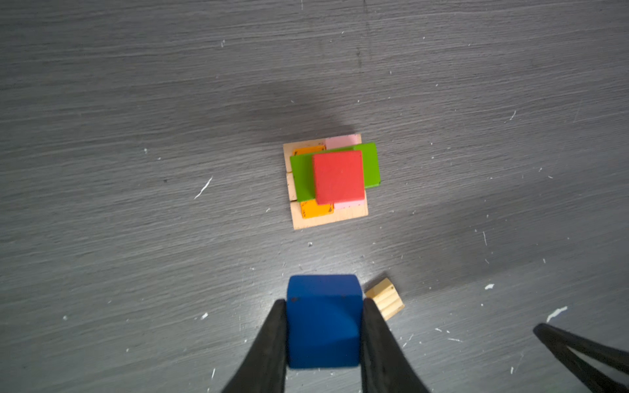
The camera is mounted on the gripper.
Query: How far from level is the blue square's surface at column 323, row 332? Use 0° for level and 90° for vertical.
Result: 10°
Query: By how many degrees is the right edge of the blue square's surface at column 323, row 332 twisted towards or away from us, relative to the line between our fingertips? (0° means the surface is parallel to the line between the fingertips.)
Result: 0°
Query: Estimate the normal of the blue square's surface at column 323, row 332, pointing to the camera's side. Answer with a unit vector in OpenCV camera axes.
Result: [-0.03, 0.03, -1.00]
